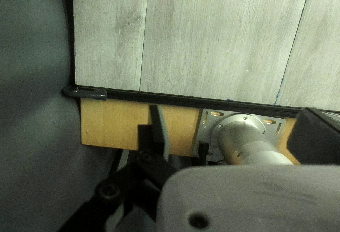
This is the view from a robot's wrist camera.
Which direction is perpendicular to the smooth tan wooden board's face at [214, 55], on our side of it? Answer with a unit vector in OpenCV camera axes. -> x=0.04, y=0.34, z=-0.94
